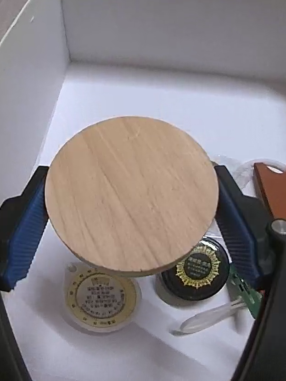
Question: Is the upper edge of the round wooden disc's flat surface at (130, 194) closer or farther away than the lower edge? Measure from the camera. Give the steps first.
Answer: Normal (right, down, forward): x=0.02, y=-0.45, z=-0.89
Result: Farther away.

